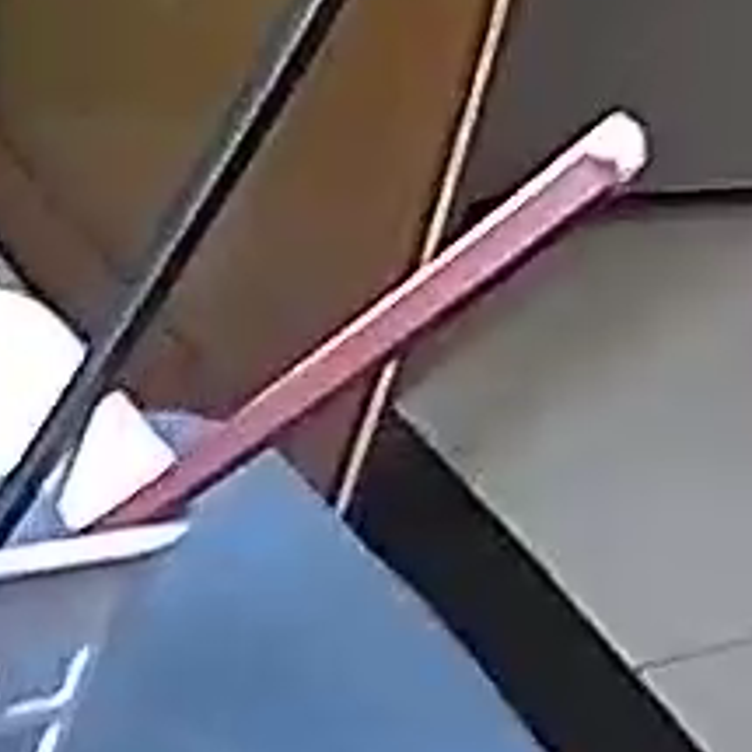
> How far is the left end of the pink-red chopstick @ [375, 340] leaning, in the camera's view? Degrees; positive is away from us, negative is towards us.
27
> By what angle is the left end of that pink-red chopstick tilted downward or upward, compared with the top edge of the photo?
down by 37 degrees
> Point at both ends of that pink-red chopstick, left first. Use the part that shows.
[98, 540] and [642, 130]
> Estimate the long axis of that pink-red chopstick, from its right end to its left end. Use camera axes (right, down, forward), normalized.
[-0.74, 0.51, 0.44]
